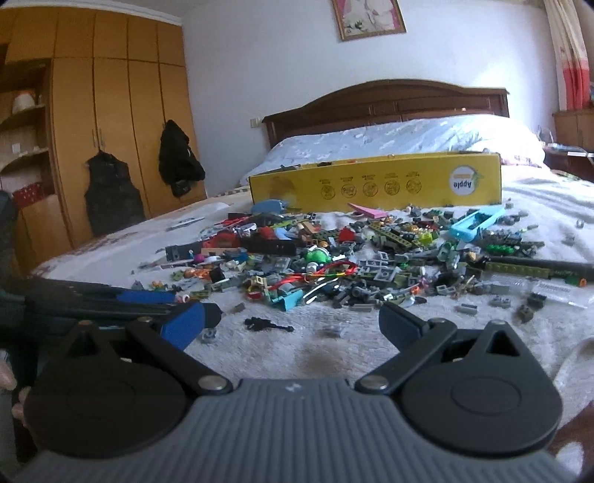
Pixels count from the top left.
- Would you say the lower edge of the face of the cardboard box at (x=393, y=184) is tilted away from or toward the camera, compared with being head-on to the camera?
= Away.
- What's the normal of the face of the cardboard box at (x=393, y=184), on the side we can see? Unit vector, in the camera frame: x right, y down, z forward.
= (-0.33, 0.36, -0.87)
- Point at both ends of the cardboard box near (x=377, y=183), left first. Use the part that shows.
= (x=250, y=194) and (x=501, y=179)
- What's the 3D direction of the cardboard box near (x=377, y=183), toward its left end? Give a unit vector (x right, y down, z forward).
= (-0.93, 0.02, 0.36)
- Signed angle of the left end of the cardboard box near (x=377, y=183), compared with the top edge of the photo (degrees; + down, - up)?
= 3
